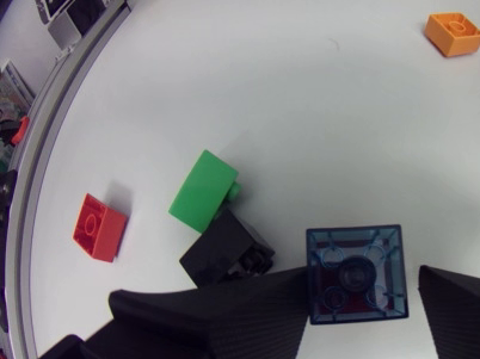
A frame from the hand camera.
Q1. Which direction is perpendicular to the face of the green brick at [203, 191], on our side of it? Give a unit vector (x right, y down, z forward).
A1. x=0.11, y=-0.15, z=-0.98

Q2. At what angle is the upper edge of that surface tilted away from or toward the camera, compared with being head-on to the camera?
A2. 6° away from the camera.

